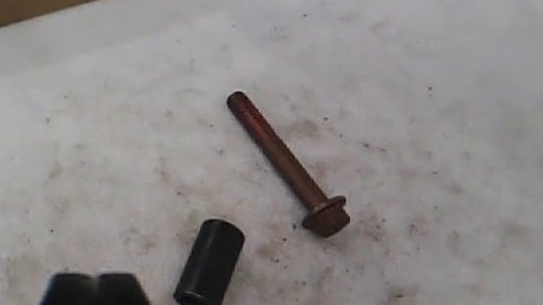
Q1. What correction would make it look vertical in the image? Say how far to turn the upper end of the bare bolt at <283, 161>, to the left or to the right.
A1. turn it to the right by 38 degrees

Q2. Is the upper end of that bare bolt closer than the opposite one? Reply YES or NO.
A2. NO

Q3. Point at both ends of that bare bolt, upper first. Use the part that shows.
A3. <231, 94> and <338, 232>

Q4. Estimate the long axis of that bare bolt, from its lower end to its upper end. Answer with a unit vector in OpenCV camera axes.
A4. [-0.55, -0.75, 0.37]

